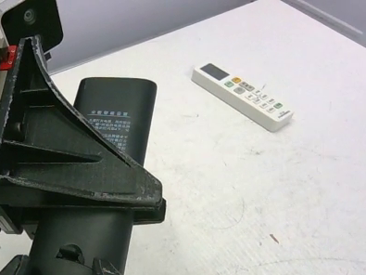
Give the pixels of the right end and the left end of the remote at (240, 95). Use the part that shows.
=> (287, 123) and (195, 67)
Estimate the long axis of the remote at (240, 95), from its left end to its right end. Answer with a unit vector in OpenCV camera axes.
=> x=0.70, y=0.55, z=-0.46
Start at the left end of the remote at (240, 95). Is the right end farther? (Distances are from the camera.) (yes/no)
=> no
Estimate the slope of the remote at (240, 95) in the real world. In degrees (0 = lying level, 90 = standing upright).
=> 1 degree
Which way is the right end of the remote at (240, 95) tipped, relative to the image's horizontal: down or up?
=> down
